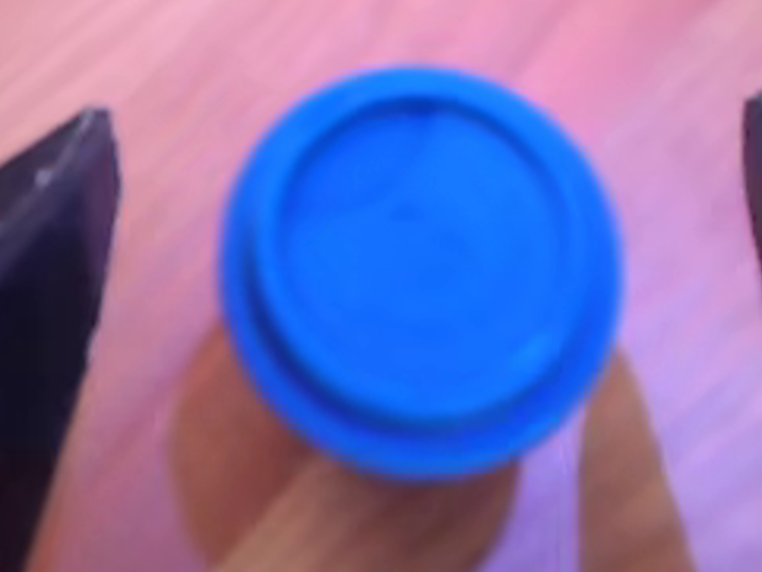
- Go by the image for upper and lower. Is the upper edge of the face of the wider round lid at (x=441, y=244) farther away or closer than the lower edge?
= Farther away
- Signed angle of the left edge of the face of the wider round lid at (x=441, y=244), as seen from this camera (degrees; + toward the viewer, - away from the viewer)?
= 3
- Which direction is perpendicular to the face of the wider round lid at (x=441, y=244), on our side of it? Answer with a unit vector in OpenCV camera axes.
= x=0.01, y=-0.33, z=-0.95
